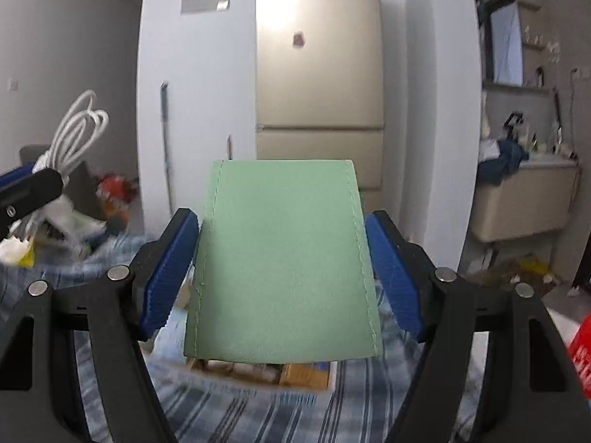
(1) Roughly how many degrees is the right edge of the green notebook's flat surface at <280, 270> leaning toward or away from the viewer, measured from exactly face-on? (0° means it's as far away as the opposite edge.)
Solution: 3° away
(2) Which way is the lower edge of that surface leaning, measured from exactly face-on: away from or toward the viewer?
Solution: toward
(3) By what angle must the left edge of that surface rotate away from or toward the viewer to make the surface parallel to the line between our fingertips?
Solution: turn it 2° away from the viewer
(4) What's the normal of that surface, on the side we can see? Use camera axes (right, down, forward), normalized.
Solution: [0.09, -0.49, -0.87]
